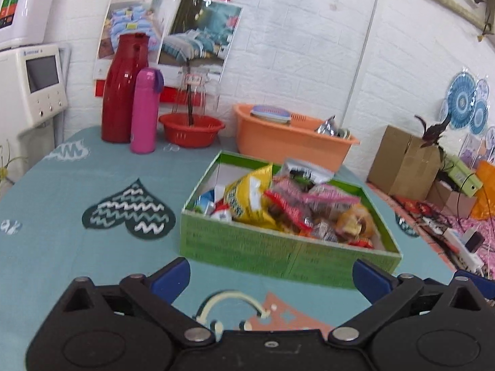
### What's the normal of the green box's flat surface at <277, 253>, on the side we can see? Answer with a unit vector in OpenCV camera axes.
(-0.12, 0.44, -0.89)

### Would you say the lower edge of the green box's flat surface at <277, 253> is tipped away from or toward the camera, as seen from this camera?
away

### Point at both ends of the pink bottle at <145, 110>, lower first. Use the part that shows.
<142, 154> and <151, 67>

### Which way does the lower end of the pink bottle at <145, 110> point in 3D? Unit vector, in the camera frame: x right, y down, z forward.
(-0.20, 0.87, 0.45)

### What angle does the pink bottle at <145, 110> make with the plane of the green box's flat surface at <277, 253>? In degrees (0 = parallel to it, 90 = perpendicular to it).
1°

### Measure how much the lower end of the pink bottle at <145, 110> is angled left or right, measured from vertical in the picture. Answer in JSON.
{"direction": "left", "degrees": 5}

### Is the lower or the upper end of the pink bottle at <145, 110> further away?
lower

